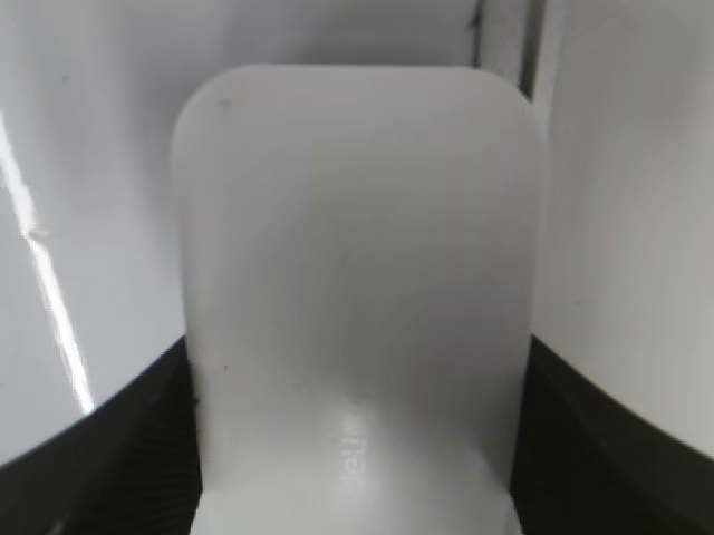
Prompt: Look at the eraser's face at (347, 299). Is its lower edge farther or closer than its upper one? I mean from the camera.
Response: Farther

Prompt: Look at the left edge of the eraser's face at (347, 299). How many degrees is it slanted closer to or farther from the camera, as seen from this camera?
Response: 0 deg

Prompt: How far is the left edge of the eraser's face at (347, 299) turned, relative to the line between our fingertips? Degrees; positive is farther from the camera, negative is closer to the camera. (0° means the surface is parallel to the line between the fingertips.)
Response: 0

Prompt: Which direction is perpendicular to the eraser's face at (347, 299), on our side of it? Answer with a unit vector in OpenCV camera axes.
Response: [0.02, 0.32, -0.95]

